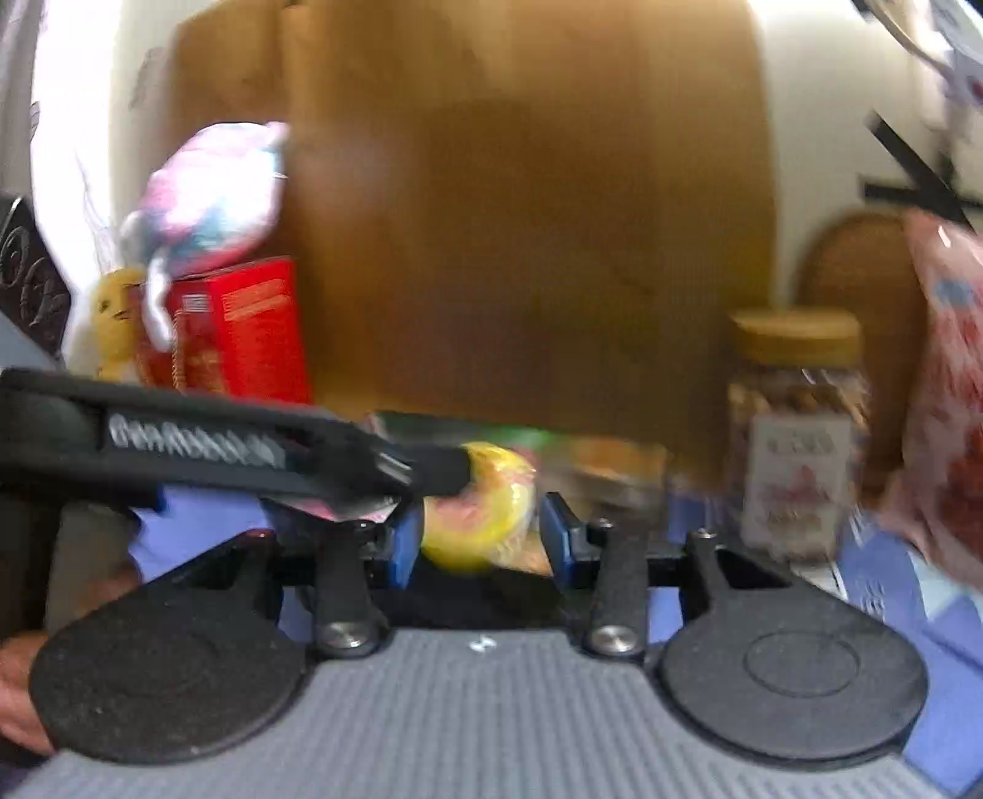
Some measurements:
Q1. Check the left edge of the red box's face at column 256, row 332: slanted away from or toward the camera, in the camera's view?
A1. Toward the camera

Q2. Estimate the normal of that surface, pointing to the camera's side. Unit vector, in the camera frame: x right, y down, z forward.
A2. x=0.92, y=0.12, z=-0.38

